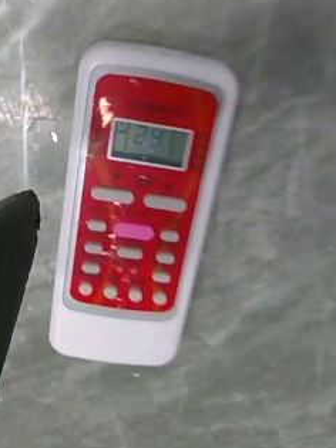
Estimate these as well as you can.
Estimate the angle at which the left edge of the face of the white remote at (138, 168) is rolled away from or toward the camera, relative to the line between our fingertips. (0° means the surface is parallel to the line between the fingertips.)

toward the camera by 5°

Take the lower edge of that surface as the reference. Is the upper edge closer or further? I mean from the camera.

closer

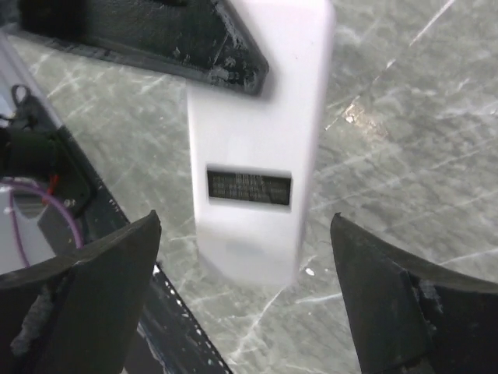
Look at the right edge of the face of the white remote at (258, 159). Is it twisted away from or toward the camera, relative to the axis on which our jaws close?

toward the camera

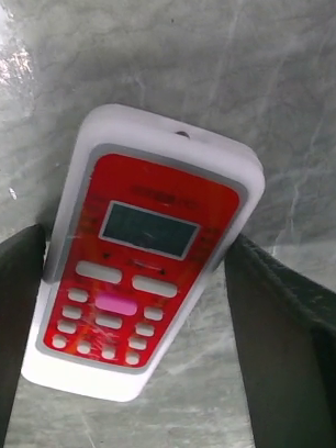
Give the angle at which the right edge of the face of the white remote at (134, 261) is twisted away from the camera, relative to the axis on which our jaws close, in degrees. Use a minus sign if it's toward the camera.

-1

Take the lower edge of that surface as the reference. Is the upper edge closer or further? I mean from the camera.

closer

